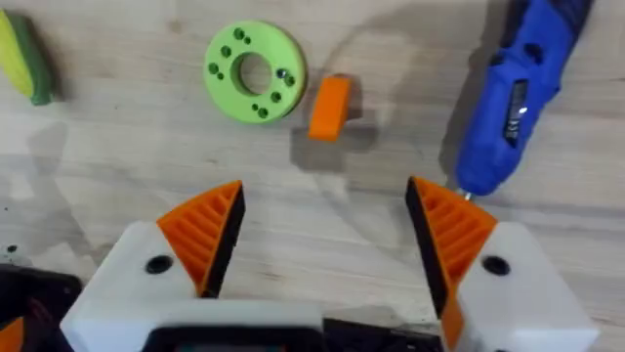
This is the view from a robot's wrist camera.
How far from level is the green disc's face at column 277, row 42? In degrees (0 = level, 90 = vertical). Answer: 0°.
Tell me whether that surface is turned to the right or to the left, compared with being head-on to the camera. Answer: To the left.
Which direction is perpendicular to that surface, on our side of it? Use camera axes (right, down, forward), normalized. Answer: [-0.17, 0.31, -0.94]
